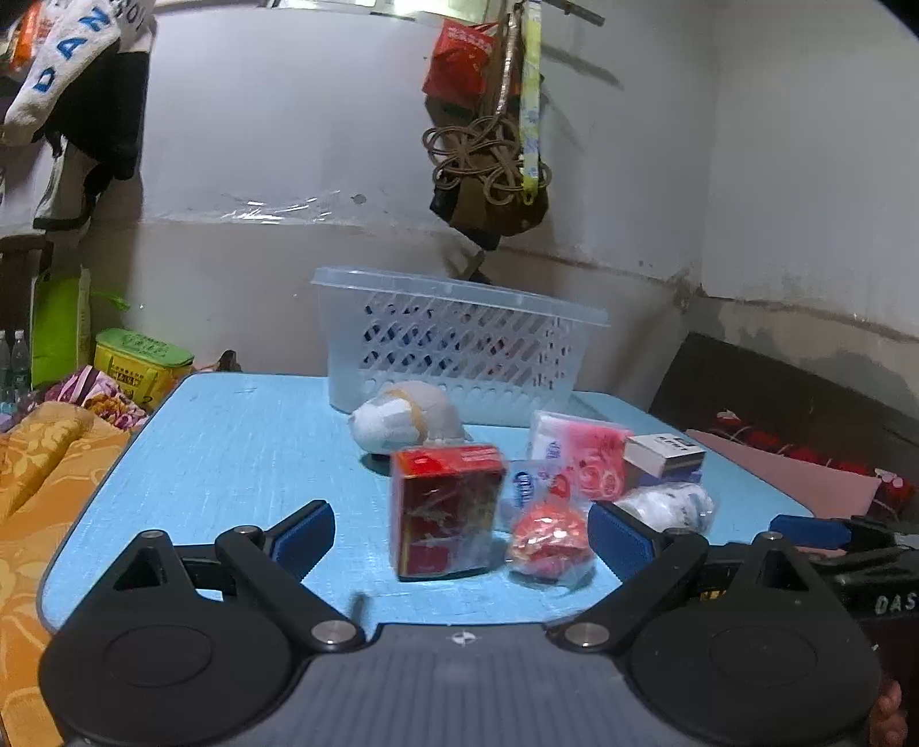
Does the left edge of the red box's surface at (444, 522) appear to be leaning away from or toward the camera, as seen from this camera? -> toward
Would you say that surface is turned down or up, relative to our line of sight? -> down
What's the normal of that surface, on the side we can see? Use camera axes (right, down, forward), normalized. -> (0.34, 0.24, -0.91)
